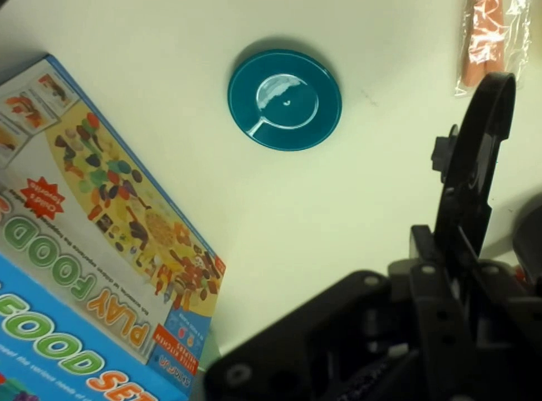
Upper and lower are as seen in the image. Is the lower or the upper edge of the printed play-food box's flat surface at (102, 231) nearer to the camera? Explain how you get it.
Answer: Normal (right, down, forward): [0.88, -0.30, -0.38]
Result: Lower
